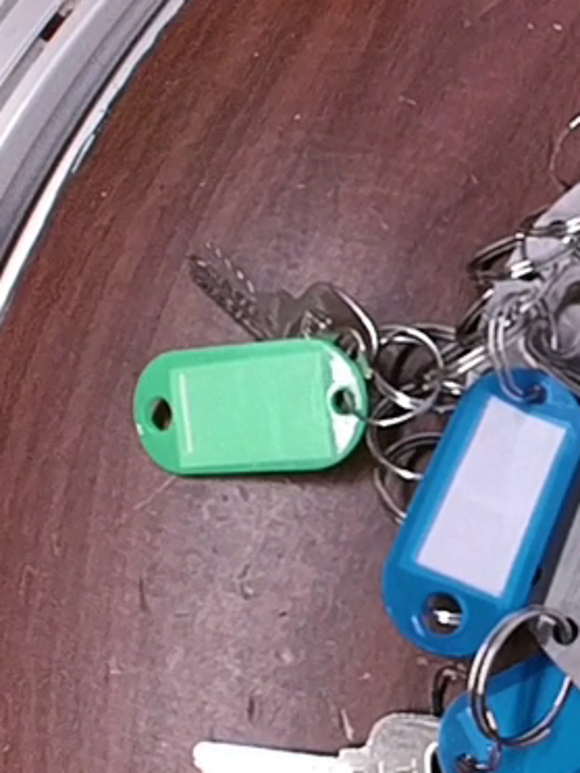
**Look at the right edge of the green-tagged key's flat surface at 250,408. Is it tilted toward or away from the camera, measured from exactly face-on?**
toward the camera

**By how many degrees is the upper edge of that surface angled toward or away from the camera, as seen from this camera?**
5 degrees toward the camera

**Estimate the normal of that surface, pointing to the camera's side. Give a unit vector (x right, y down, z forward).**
x=-0.37, y=0.05, z=-0.93

